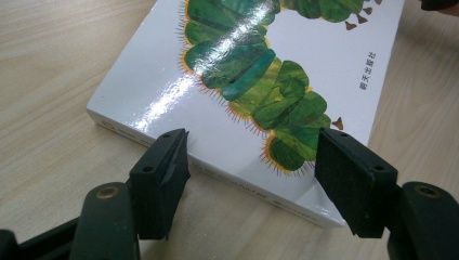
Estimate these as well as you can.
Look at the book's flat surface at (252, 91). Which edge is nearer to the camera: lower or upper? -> the lower edge
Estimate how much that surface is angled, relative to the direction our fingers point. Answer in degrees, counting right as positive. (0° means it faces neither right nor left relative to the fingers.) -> 12
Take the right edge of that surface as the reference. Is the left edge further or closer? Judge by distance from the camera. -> closer
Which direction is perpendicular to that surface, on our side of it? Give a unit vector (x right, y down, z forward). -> x=0.16, y=-0.35, z=-0.92
